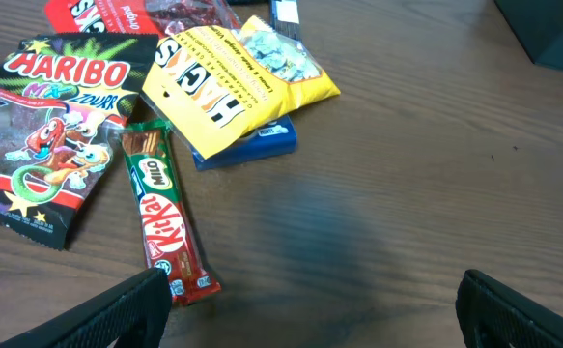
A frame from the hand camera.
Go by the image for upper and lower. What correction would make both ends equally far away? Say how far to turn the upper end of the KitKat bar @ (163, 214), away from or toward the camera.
turn it toward the camera by 30 deg

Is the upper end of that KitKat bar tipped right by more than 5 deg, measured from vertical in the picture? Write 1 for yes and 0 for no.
0

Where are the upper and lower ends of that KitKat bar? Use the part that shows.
(136, 123) and (189, 303)

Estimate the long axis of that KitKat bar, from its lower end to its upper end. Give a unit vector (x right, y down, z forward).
[-0.40, -0.79, 0.45]

